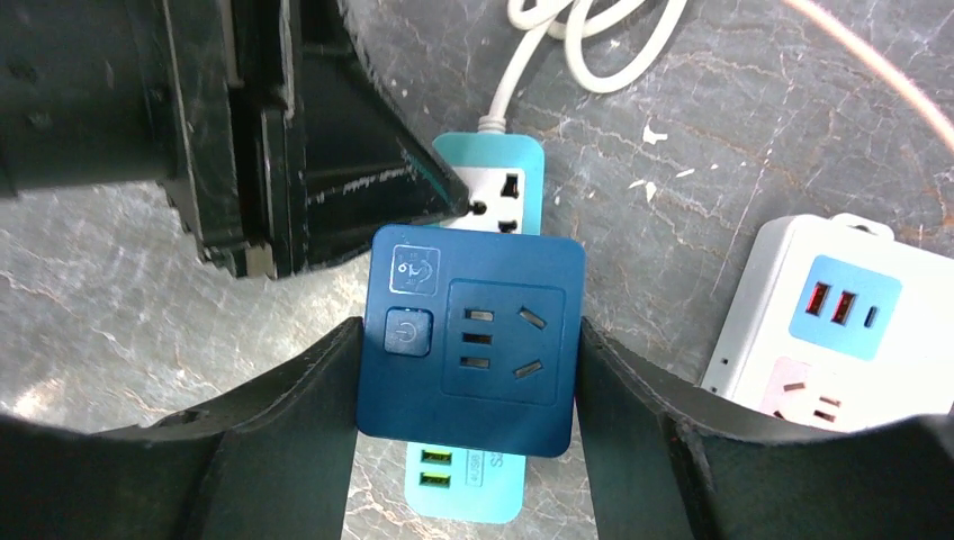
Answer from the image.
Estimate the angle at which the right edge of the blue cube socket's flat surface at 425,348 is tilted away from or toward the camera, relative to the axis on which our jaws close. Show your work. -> Normal (right, down, forward): (-0.04, -0.06, -1.00)
Line between the fingertips: (1.00, 0.00, 0.00)
Result: toward the camera by 3 deg
